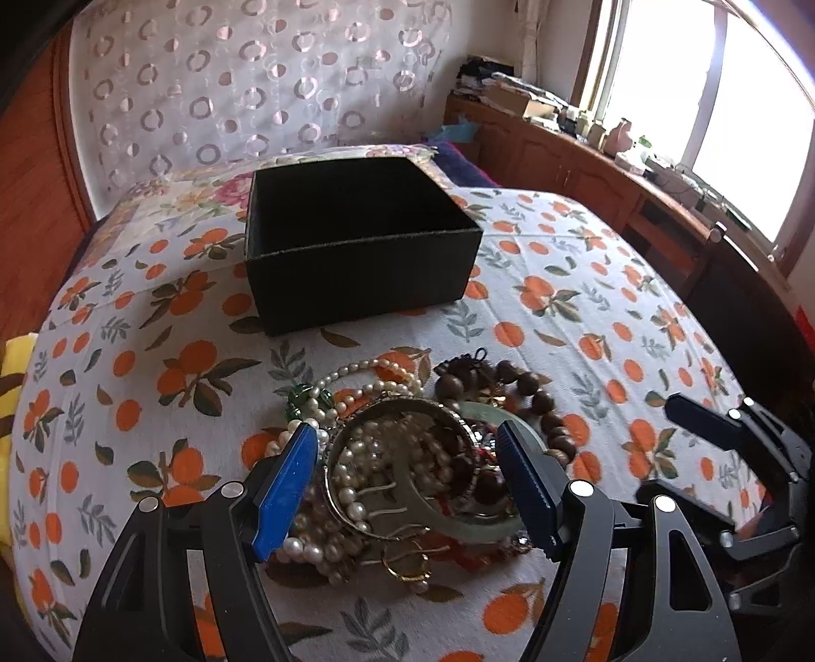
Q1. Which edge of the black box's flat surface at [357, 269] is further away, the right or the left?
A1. Right.

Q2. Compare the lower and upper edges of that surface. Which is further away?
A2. Lower.

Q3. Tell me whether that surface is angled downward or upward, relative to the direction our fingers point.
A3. Down.

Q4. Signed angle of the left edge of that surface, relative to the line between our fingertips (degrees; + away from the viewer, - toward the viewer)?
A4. -20

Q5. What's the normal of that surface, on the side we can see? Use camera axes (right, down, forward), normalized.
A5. x=0.34, y=0.75, z=-0.56

